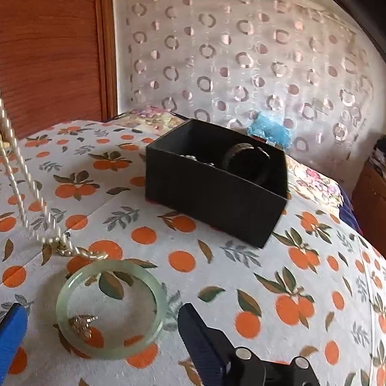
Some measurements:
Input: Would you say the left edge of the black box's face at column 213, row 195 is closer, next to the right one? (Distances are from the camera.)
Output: Nope.
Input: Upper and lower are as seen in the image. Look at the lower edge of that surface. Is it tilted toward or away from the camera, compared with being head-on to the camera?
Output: Away.
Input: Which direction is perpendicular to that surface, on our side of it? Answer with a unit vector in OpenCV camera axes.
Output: (-0.34, 0.48, -0.81)
